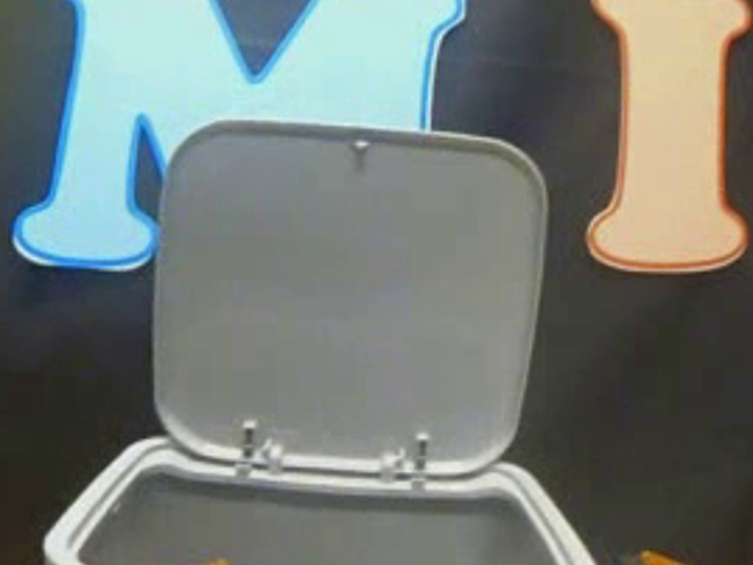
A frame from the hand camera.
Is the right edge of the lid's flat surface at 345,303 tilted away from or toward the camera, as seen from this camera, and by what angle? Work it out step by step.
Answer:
Normal (right, down, forward): x=0.15, y=0.21, z=-0.97
Result: Away from the camera by 7 degrees.
